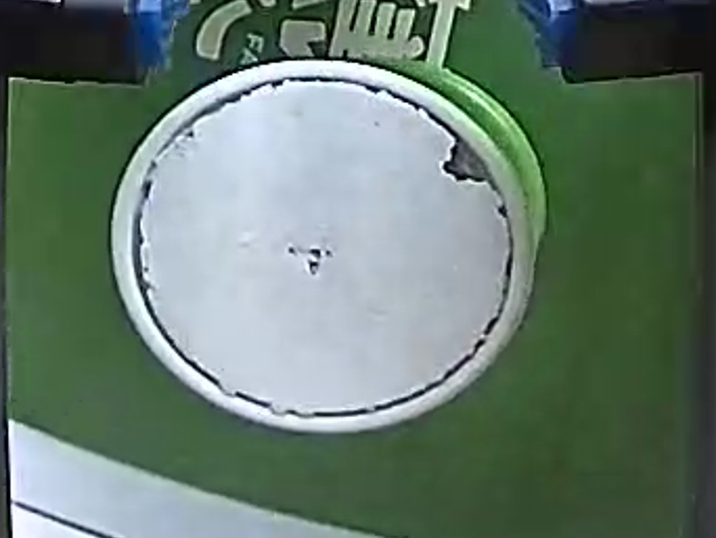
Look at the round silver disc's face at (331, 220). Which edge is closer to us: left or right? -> right
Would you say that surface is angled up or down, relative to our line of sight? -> down
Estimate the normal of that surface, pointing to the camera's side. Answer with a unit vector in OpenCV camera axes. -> (-0.17, 0.20, -0.96)
